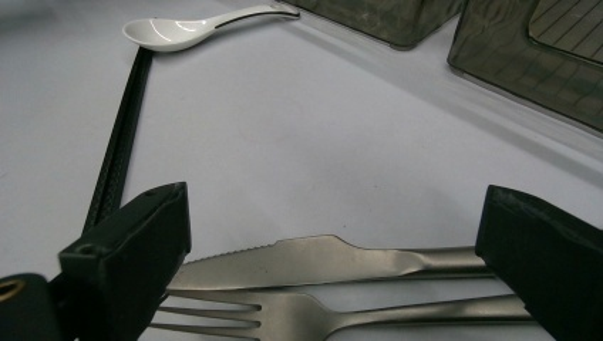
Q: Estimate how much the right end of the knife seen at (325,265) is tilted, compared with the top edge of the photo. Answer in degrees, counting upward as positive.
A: 2
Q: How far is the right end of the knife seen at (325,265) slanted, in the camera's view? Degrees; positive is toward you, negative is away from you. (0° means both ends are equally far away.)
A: 4
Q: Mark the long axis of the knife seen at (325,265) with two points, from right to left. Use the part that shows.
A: (489,258) and (169,271)
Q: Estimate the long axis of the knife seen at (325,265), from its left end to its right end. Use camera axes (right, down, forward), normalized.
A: (0.99, -0.08, -0.11)
